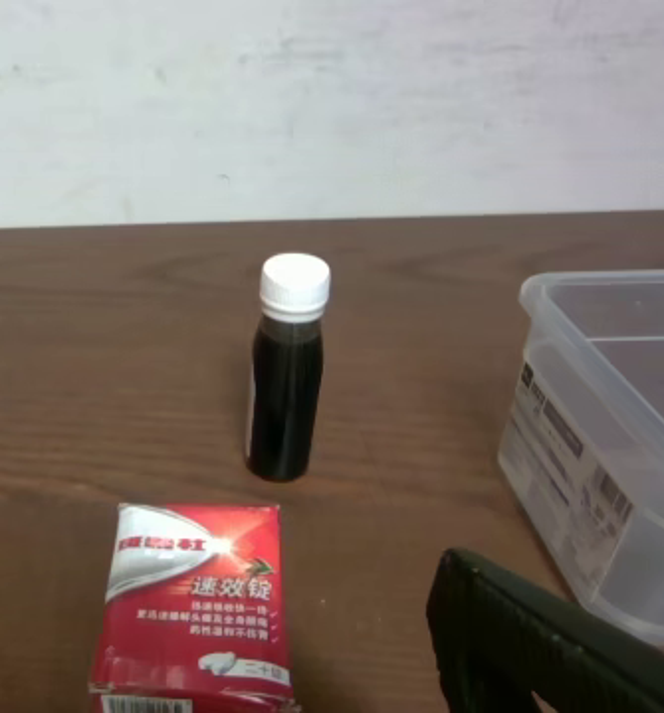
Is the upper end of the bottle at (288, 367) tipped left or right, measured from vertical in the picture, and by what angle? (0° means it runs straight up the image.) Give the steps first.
Ends: upper (299, 254); lower (275, 481)
Result: right by 6 degrees
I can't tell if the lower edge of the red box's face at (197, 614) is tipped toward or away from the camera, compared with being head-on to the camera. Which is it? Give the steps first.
Normal (right, down, forward): x=0.12, y=-0.81, z=-0.57
Result: toward
